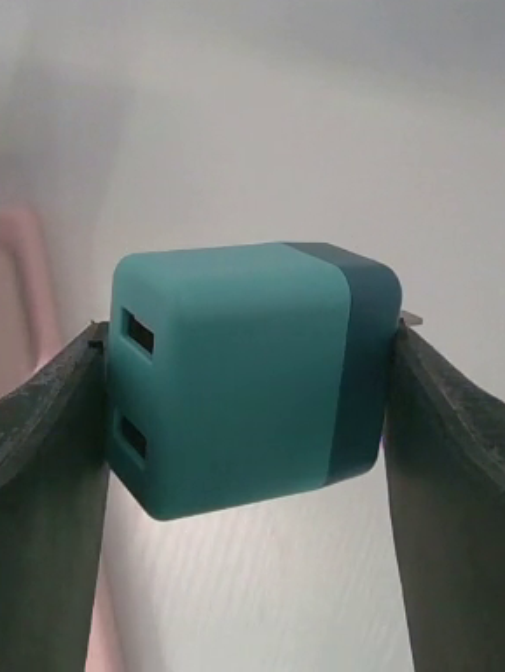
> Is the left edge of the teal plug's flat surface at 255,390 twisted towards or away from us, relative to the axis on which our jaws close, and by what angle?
26° towards
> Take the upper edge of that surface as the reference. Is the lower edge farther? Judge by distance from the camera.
Yes
